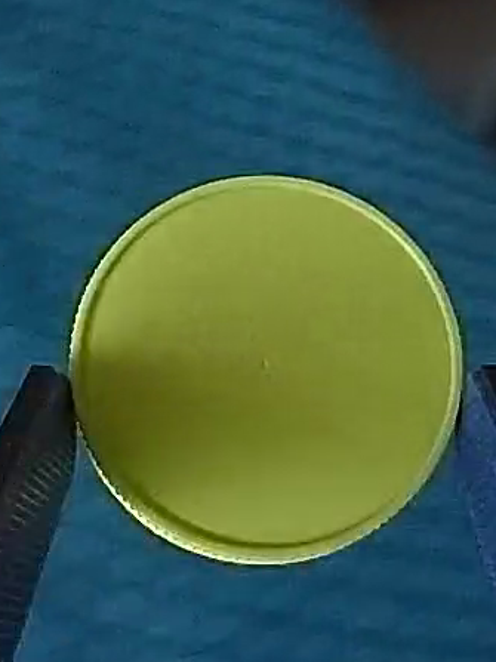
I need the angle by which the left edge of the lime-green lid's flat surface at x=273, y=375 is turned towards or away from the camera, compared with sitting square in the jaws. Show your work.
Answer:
Normal (right, down, forward): x=0.03, y=-0.18, z=-0.98
Line between the fingertips: x=1.00, y=0.01, z=0.00
Result: 2° towards.
